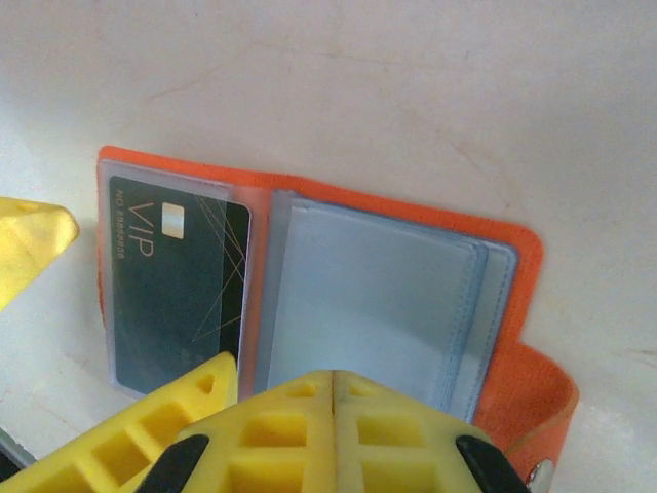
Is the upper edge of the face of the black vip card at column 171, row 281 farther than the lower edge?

no

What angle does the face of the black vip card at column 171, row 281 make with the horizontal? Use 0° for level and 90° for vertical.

4°

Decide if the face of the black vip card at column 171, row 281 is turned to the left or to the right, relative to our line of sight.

left

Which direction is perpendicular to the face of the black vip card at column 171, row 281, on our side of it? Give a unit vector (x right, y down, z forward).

(-0.41, 0.23, -0.88)

